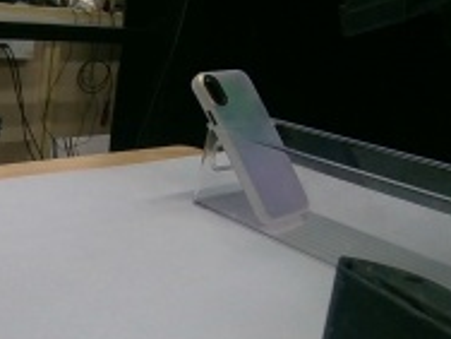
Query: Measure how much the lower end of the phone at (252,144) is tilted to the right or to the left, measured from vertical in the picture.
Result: 24° to the right
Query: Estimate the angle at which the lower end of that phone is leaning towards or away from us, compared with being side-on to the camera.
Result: 24° towards us
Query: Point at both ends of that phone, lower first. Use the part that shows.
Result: (288,225) and (216,63)
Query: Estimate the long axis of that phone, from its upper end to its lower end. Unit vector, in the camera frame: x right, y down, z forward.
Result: [0.35, 0.85, -0.38]
